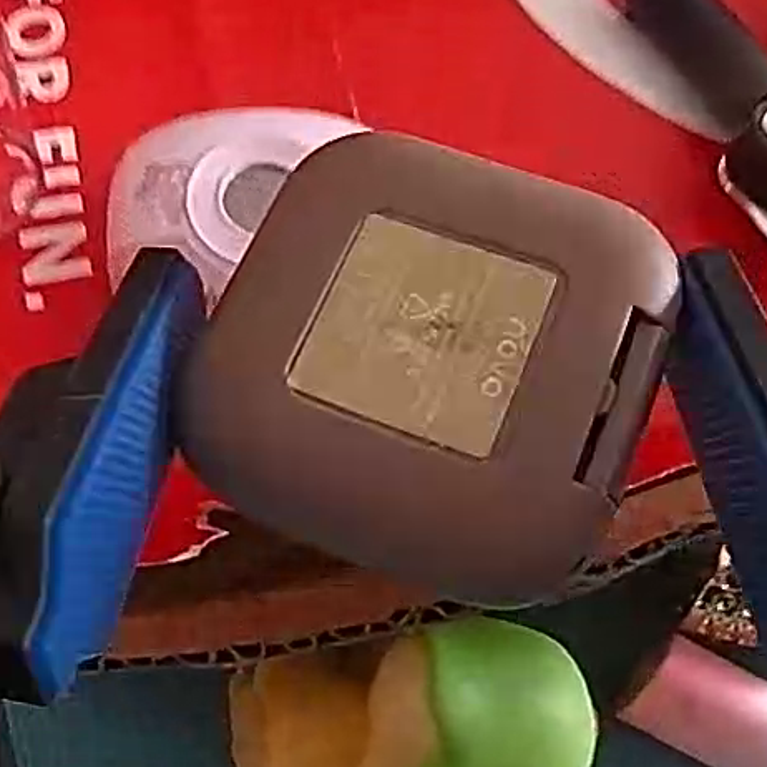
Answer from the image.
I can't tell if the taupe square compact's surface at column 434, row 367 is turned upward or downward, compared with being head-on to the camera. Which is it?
Upward
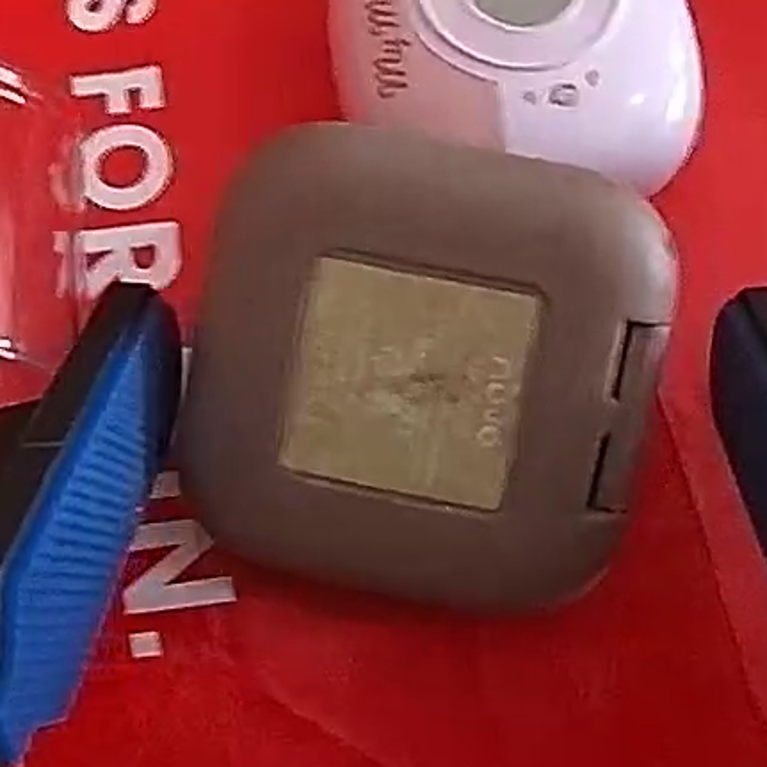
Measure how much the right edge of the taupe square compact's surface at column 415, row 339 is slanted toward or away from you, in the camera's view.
2° toward me
